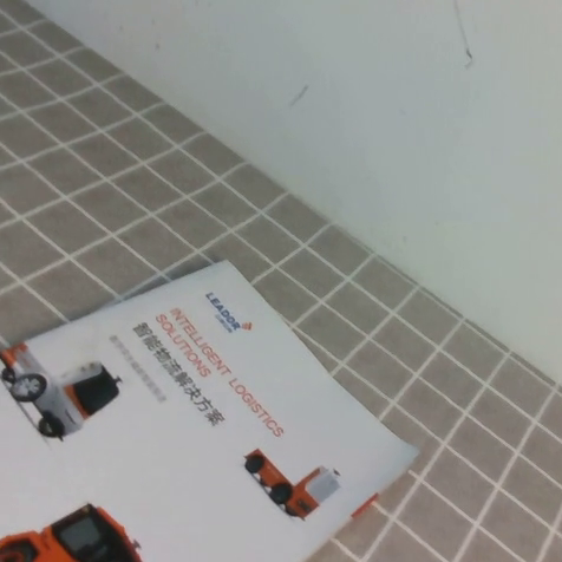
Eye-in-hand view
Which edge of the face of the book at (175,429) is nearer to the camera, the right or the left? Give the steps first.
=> Normal (right, down, forward): [0.29, -0.66, -0.69]
Result: the left edge
